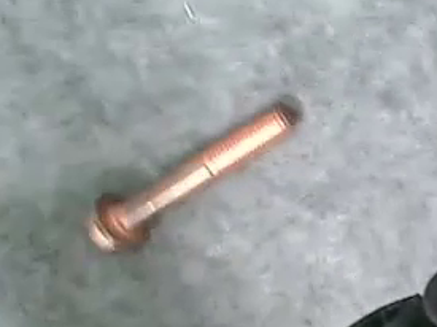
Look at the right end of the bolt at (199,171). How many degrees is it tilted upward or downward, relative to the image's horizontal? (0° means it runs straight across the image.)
33 degrees up.
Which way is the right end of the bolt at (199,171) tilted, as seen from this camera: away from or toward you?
Toward.
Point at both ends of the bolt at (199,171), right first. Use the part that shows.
(296,109) and (93,241)
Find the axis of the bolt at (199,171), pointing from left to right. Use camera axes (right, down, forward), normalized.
x=0.72, y=-0.52, z=-0.46
